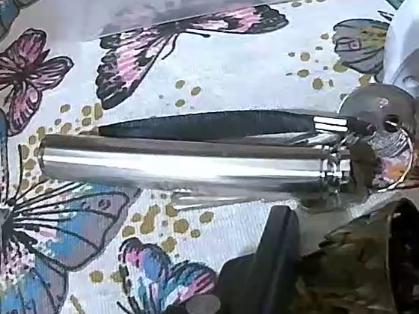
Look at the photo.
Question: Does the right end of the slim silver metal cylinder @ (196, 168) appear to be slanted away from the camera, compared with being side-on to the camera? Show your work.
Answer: Ends: right (354, 175); left (40, 155)
Axis, left to right (right, down, forward): x=0.95, y=0.04, z=-0.32
Result: No.

